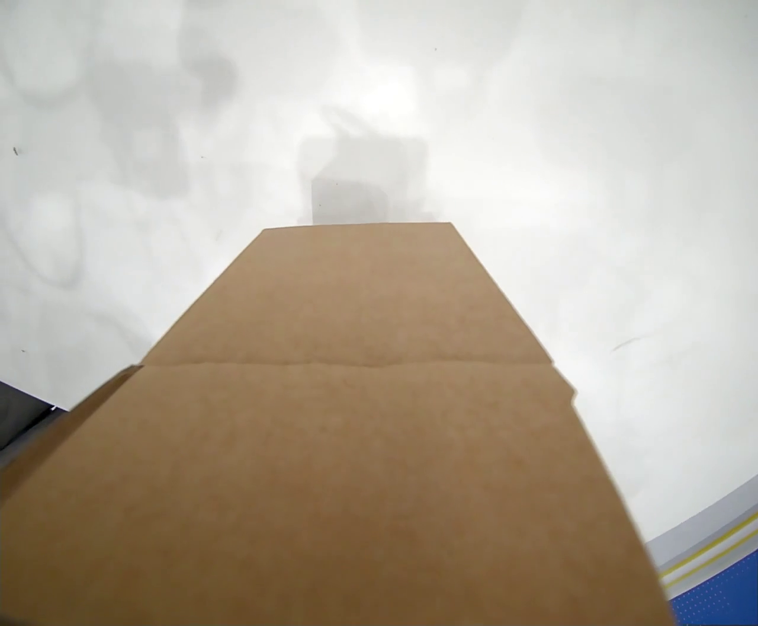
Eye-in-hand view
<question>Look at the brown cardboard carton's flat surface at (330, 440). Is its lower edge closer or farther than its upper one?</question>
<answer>Closer</answer>
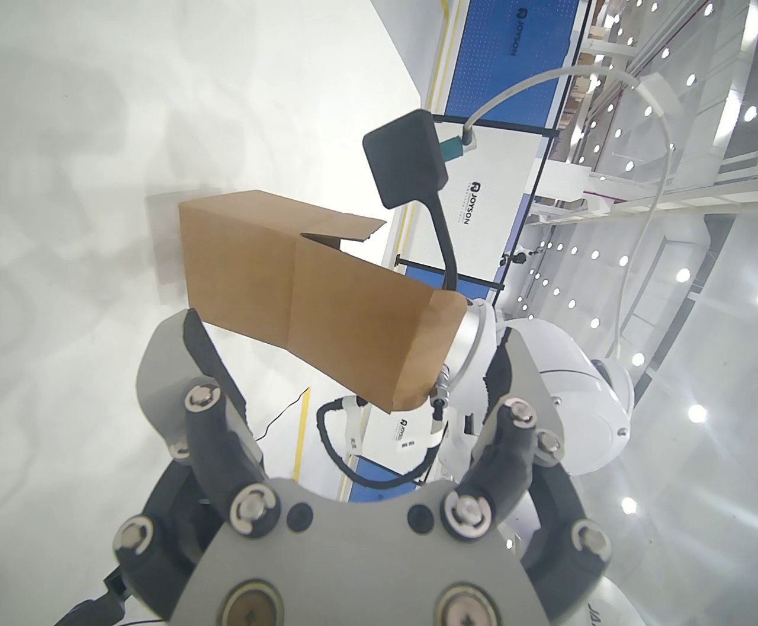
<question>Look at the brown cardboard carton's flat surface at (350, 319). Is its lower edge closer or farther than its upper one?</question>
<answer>Farther</answer>
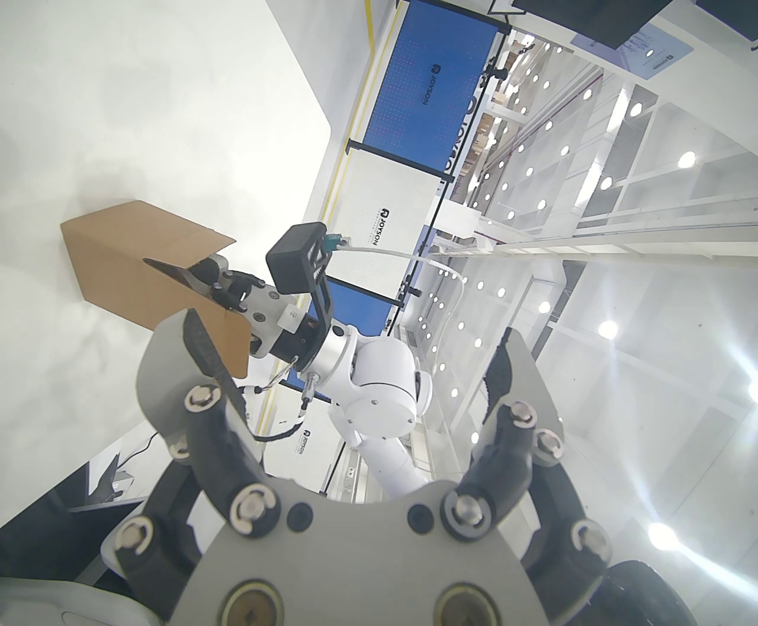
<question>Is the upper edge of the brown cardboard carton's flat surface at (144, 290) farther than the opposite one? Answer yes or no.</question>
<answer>No</answer>
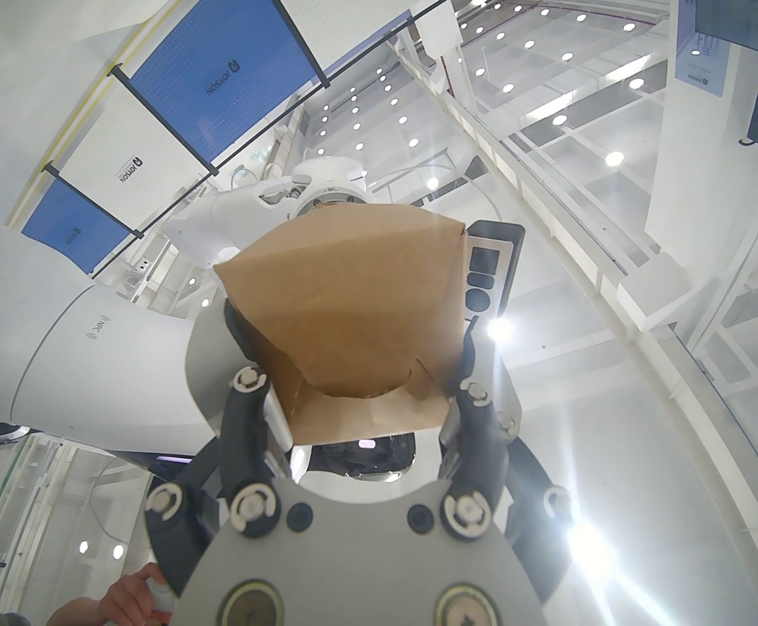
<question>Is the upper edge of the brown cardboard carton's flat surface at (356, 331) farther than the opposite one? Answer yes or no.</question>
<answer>No</answer>
